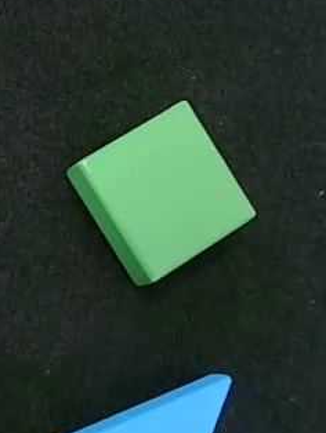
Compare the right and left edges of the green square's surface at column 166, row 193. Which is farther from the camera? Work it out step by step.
Normal (right, down, forward): x=0.53, y=-0.20, z=-0.82
Result: the right edge
